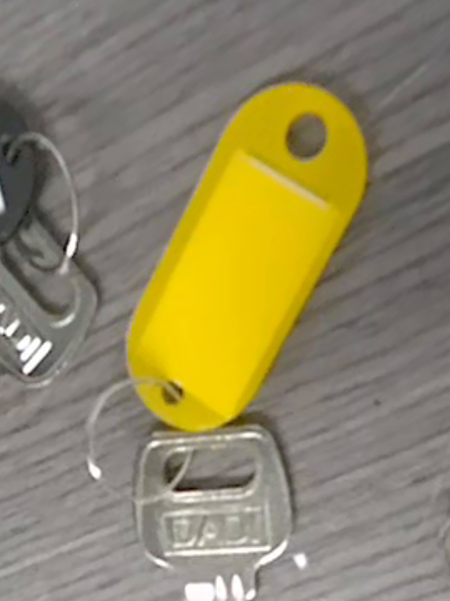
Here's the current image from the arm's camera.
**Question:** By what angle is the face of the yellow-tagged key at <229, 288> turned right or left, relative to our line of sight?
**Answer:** Left by 20 degrees.

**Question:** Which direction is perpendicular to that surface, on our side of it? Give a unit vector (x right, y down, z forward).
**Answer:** x=-0.35, y=-0.02, z=-0.94

